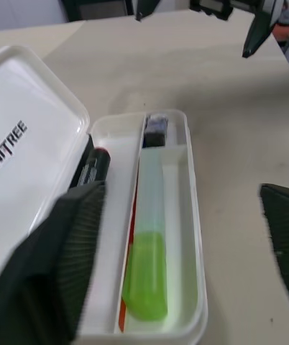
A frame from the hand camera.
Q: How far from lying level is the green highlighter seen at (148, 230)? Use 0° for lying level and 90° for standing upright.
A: 3 degrees
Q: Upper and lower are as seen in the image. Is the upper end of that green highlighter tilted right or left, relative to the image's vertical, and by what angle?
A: Right by 3 degrees
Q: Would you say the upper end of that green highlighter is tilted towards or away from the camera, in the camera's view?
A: Away
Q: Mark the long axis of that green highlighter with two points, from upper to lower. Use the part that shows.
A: (152, 148) and (144, 320)
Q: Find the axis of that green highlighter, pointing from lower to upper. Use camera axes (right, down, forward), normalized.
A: (0.05, -0.61, 0.79)
